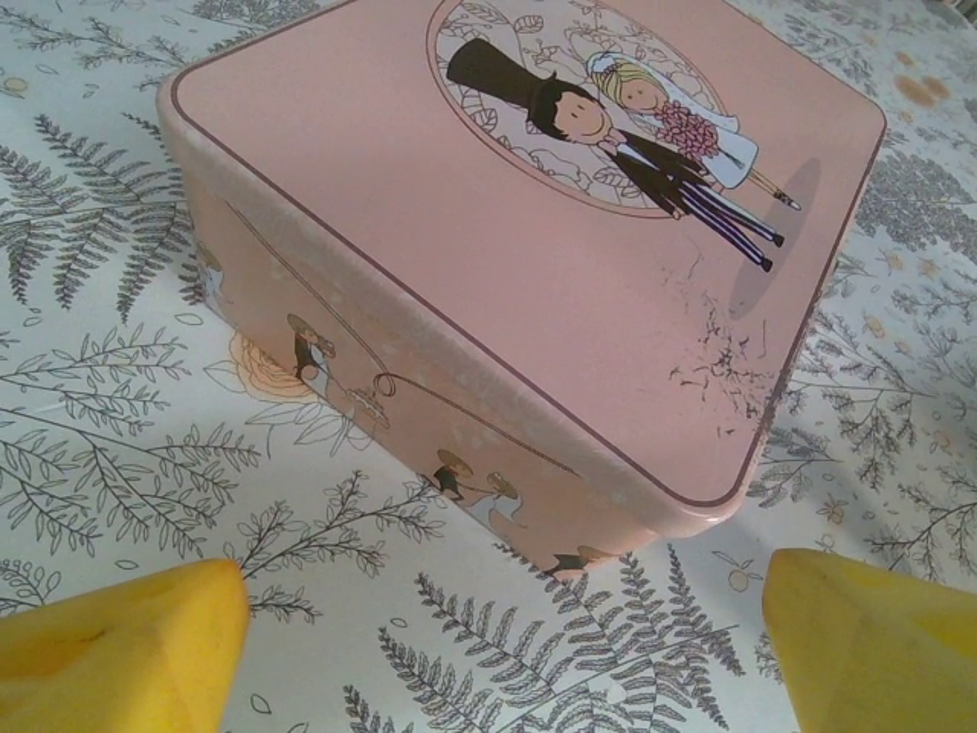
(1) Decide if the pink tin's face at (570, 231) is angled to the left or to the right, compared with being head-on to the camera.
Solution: right
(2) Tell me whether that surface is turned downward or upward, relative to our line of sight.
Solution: up
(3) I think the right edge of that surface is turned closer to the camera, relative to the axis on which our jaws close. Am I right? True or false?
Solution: false
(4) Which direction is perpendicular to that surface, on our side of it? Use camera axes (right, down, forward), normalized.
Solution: (0.29, -0.48, -0.83)
